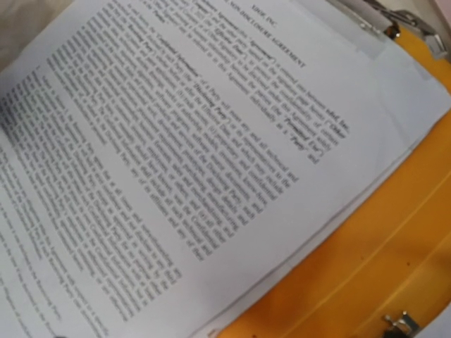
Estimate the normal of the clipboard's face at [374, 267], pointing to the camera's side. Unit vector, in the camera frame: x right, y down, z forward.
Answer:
[-0.11, -0.20, -0.97]
